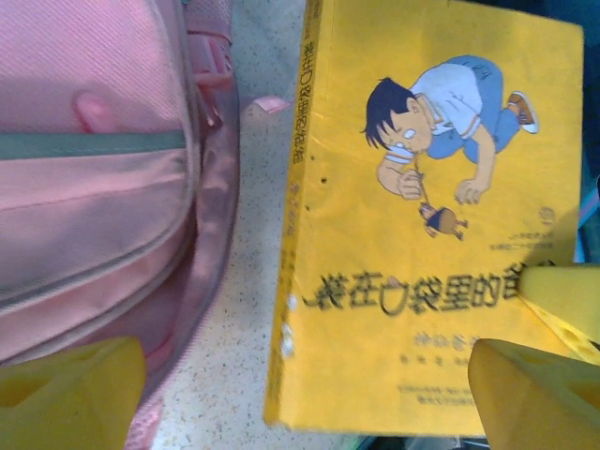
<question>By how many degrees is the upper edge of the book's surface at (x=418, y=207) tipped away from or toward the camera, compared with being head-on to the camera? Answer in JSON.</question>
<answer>{"direction": "away", "degrees": 9}</answer>
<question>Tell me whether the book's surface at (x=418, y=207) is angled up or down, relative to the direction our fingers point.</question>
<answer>up</answer>
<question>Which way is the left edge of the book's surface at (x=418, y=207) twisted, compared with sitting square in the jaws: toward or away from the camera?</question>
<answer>toward</answer>
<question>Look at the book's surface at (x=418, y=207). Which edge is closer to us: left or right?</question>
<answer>left</answer>
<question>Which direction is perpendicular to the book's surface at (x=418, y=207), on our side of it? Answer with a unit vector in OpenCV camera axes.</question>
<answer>(0.19, -0.09, -0.98)</answer>
